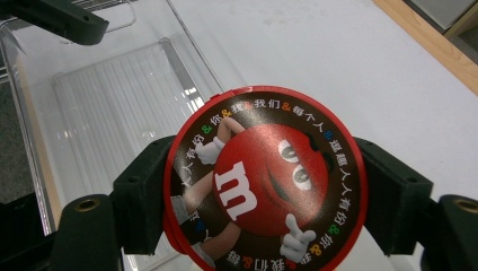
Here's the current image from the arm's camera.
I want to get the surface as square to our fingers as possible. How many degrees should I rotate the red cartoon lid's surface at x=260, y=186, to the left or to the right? turn it to the right by 3 degrees
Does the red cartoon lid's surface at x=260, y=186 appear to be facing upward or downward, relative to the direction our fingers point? upward
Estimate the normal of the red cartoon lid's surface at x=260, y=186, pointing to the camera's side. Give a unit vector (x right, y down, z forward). [-0.03, -0.15, -0.99]
